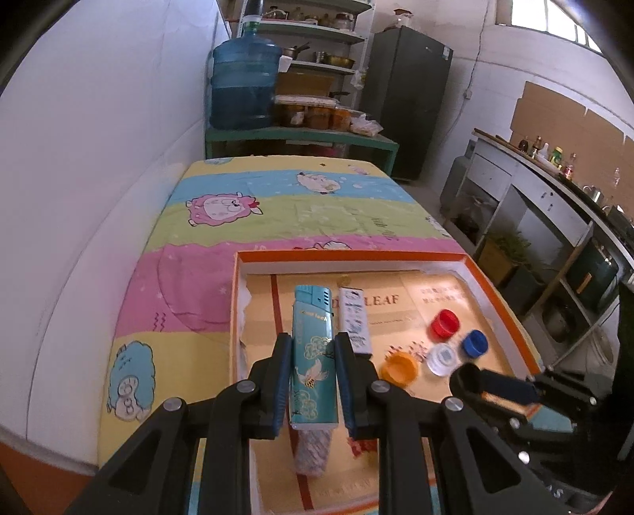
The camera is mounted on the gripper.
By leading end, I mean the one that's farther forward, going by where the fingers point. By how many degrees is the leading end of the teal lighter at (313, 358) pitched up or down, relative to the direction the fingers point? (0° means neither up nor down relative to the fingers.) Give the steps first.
Ends: upper (312, 285); lower (313, 429)
Axis, lower to upper (right, down, forward): [-0.01, -0.71, 0.71]
Fingers: [-0.02, -0.19, 0.98]
Result: 34° up
